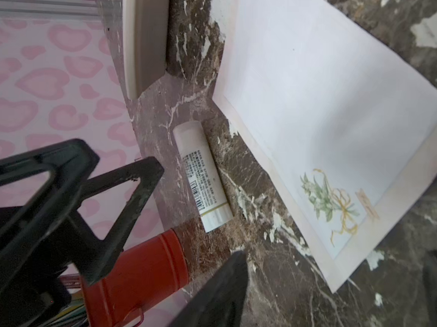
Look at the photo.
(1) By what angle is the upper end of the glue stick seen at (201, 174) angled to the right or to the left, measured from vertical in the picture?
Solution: 18° left.
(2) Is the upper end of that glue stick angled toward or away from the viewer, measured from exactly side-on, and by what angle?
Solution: 7° away.
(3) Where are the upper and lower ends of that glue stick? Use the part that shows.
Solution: (185, 122) and (219, 227)
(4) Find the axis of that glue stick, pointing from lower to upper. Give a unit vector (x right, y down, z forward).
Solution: x=-0.35, y=-0.93, z=0.13
